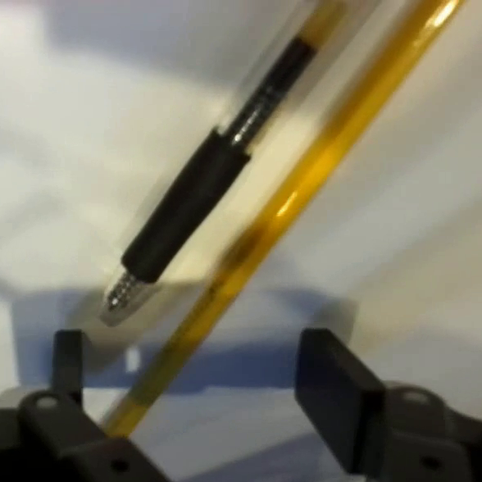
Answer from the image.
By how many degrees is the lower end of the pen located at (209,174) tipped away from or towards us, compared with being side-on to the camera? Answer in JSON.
{"direction": "away", "degrees": 5}
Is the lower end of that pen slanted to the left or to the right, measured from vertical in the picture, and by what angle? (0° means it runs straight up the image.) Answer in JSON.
{"direction": "left", "degrees": 37}
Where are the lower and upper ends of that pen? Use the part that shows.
(101,320) and (338,1)
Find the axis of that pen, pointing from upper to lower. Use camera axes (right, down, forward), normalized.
[-0.61, 0.78, 0.13]
